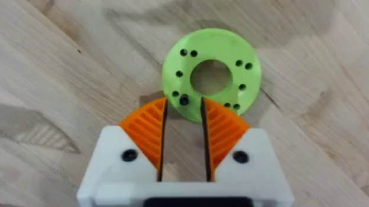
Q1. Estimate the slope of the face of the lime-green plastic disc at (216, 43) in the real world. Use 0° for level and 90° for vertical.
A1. 2°.

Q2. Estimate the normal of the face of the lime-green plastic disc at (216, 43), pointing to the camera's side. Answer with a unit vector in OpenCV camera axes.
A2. x=0.00, y=0.29, z=-0.96

